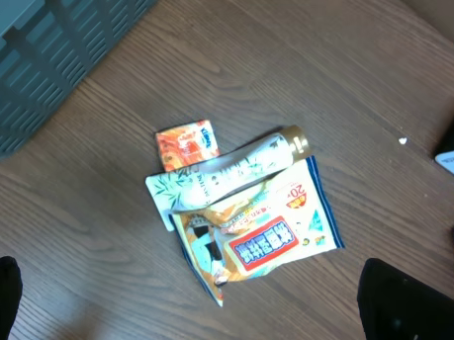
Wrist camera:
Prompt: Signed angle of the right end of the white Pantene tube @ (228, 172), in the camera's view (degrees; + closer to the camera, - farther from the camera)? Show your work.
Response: Ends: right (306, 139); left (154, 204)
Axis, left to right (right, down, forward): x=0.92, y=-0.39, z=0.06
Result: -4

